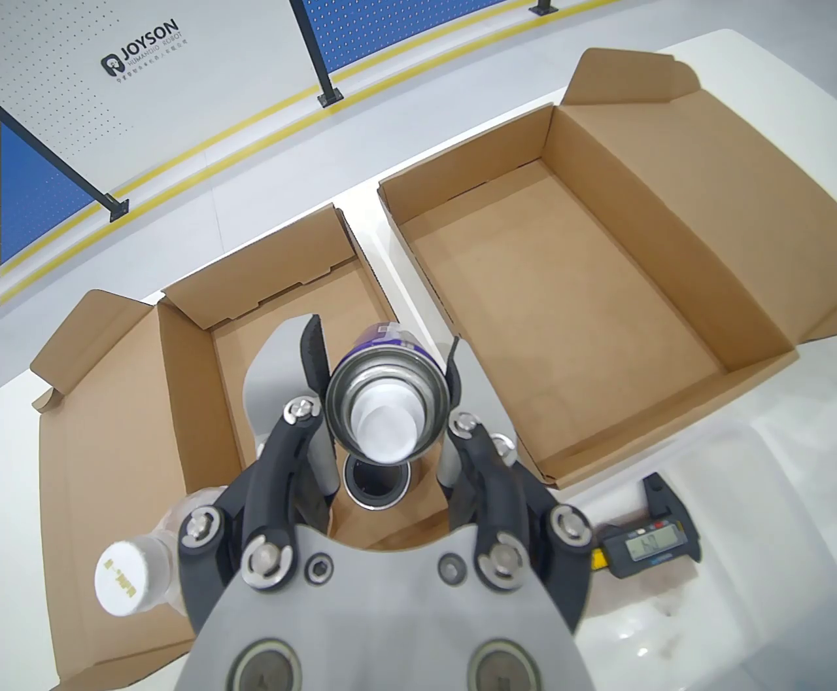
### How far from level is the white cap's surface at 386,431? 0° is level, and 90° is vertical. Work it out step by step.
Normal (right, down, forward): (-0.03, -0.21, -0.98)
Up: (-0.11, -0.34, -0.93)
Result: 9°.

